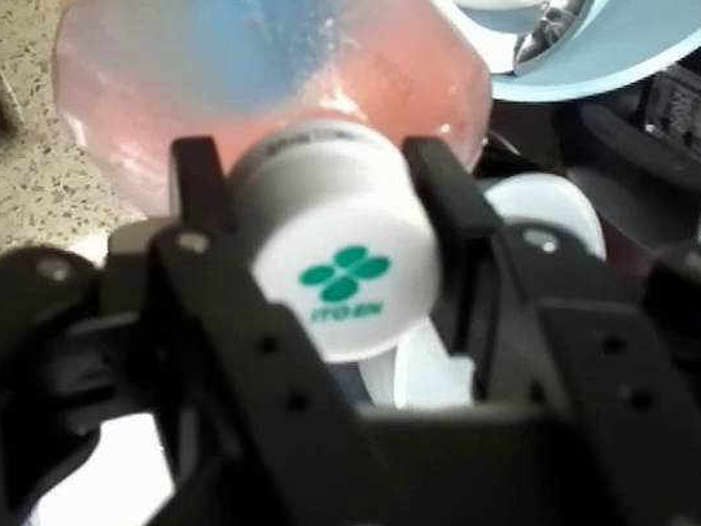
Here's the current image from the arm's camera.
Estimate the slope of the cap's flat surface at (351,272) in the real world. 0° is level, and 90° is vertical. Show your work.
Normal (right, down, forward): (0.38, 0.58, -0.72)
Up: (0.36, 0.54, -0.76)
Result: 4 degrees
